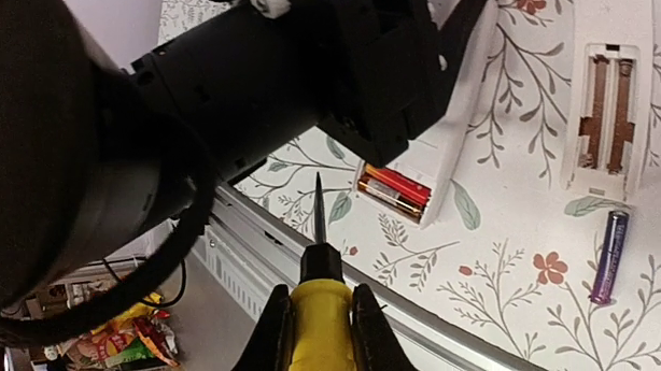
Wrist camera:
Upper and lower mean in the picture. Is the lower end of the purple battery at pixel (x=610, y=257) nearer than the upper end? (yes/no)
No.
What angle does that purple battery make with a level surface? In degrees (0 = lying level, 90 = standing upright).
0 deg.
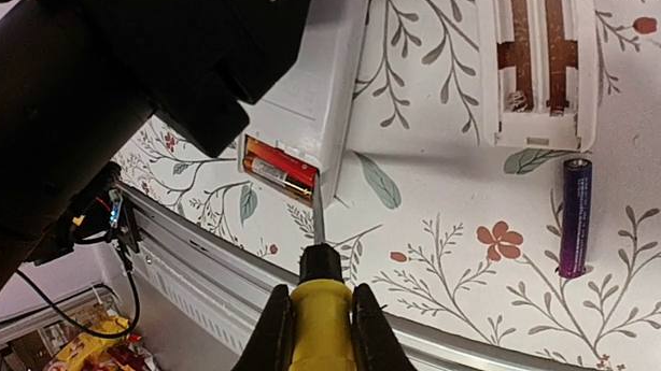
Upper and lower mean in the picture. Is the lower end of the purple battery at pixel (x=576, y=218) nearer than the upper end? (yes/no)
No.
